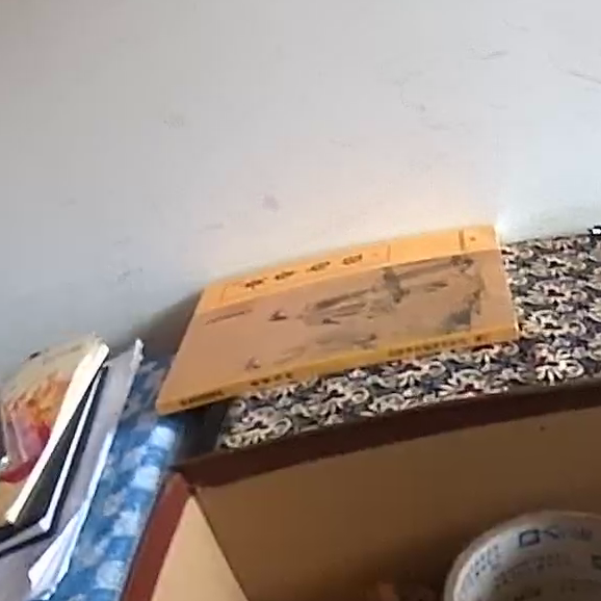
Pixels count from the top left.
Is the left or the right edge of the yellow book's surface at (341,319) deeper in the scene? left
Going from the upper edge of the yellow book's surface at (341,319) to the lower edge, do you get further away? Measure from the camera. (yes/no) no
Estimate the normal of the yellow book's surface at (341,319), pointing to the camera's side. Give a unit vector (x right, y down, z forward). x=-0.30, y=-0.85, z=-0.44
